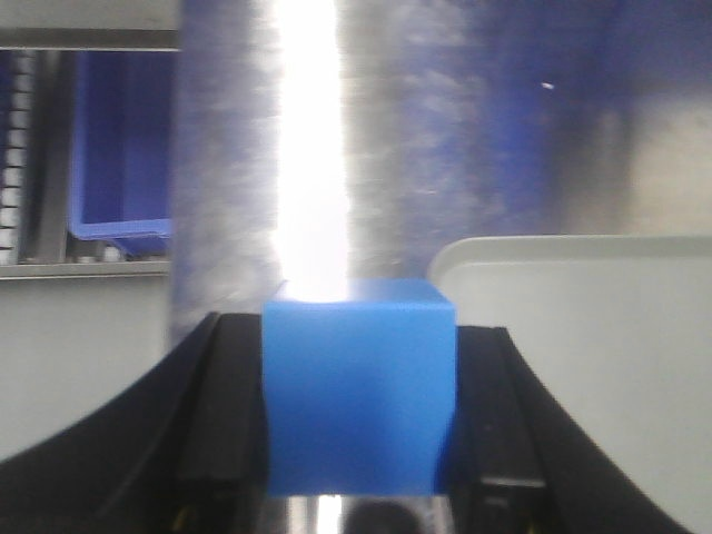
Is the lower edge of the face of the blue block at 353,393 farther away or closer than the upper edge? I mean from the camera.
farther away

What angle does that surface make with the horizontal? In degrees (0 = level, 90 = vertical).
37°

